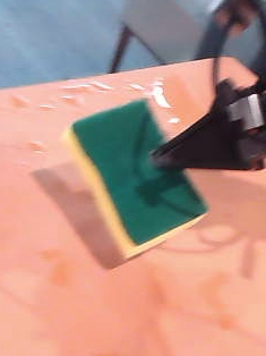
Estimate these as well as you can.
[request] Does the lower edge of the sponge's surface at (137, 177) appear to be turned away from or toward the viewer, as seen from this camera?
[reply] toward
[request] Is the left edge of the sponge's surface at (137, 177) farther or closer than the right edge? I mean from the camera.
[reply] closer
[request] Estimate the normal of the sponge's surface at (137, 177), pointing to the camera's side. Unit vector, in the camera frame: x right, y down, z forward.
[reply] [0.36, -0.33, -0.88]
